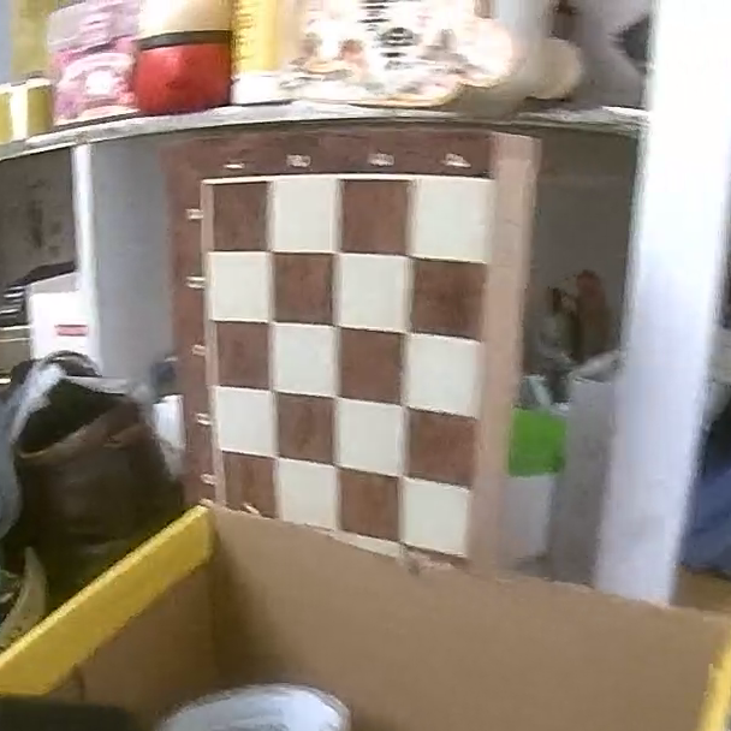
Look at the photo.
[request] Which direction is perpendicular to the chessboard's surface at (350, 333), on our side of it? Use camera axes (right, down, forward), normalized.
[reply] x=-0.46, y=0.22, z=-0.86
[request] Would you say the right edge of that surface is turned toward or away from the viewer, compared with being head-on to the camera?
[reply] toward
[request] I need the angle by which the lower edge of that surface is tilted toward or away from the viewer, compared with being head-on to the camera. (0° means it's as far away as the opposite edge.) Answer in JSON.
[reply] {"direction": "away", "degrees": 12}
